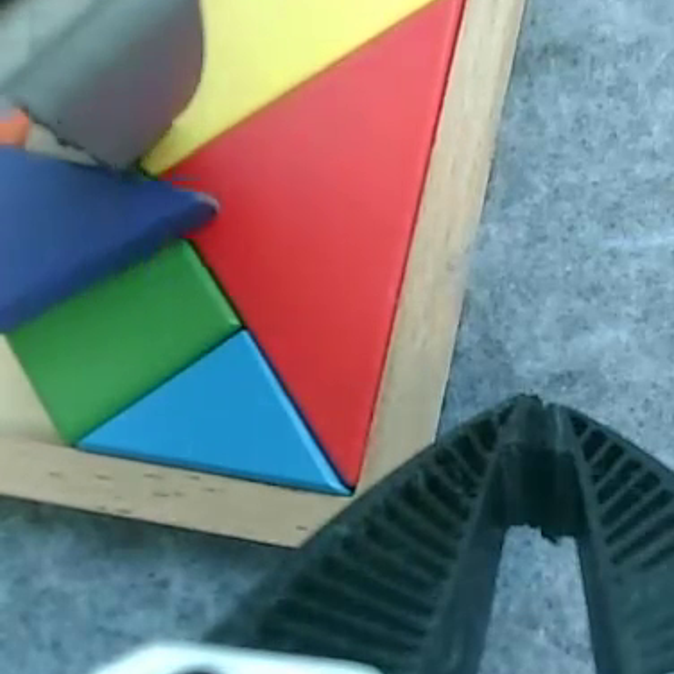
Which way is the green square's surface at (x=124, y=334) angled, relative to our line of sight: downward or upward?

Upward.

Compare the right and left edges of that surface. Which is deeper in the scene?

The left edge.

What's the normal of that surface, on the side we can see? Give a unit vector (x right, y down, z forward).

(-0.32, -0.16, -0.93)

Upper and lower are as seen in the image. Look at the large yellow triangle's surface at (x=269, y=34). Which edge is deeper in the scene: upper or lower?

The upper edge.

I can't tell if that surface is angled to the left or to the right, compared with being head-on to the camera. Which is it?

To the left.

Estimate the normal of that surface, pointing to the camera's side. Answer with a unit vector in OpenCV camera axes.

(-0.31, -0.19, -0.93)

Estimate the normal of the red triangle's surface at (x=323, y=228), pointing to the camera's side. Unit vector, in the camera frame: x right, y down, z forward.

(-0.30, -0.16, -0.94)

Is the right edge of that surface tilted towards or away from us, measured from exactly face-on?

Towards us.

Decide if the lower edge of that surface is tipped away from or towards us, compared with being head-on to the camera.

Towards us.

